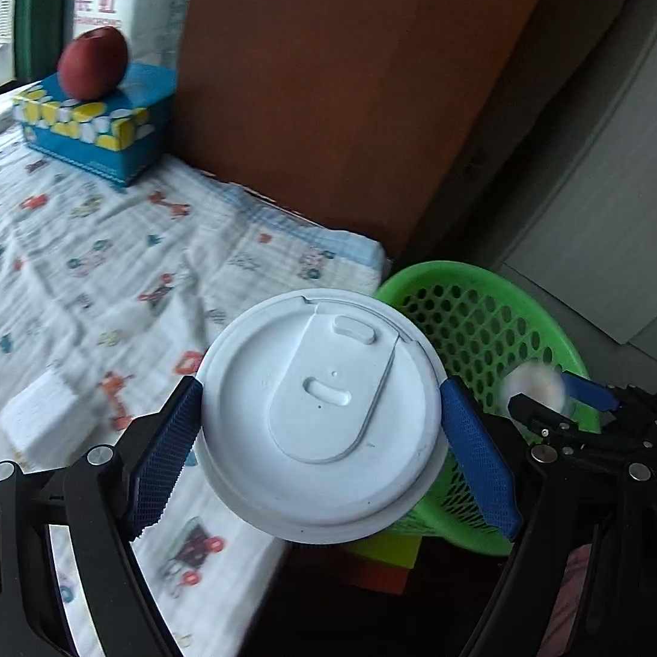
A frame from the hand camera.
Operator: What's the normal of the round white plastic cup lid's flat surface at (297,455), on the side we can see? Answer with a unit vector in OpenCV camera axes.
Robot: (0.04, -0.39, -0.92)
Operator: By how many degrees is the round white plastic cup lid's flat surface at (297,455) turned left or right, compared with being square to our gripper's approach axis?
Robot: 0°
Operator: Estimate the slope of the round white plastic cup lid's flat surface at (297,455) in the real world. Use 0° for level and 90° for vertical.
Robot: 16°
